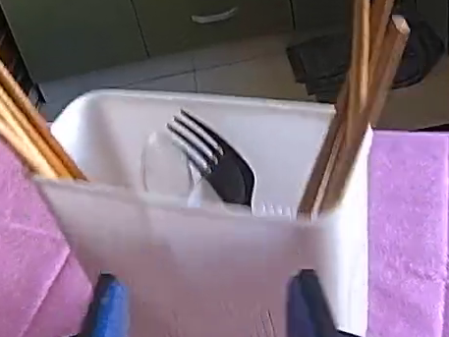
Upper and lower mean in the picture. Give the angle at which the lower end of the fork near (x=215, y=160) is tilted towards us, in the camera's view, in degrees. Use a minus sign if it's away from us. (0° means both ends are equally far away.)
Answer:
-5
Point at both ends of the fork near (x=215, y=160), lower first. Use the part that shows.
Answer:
(x=253, y=204) and (x=176, y=115)
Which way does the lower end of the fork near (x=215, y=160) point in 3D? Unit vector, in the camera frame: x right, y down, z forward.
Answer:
[0.65, 0.76, 0.11]
